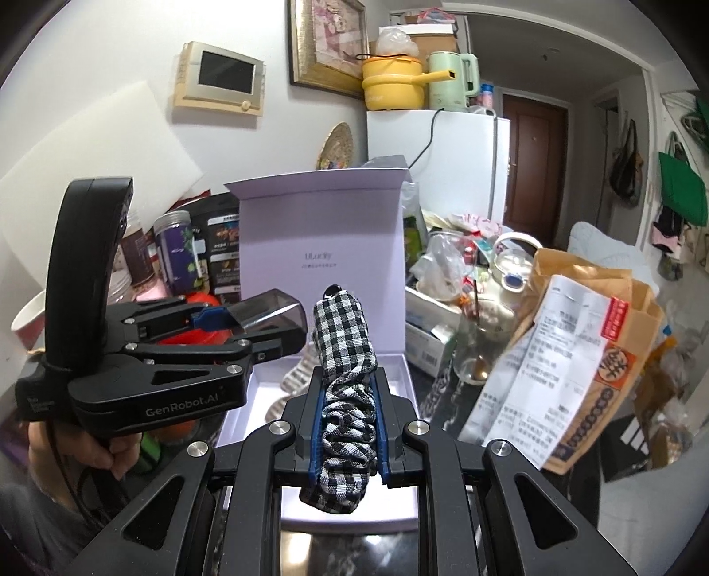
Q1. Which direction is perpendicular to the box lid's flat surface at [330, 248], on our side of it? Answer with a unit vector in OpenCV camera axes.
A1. x=0.00, y=0.06, z=-1.00

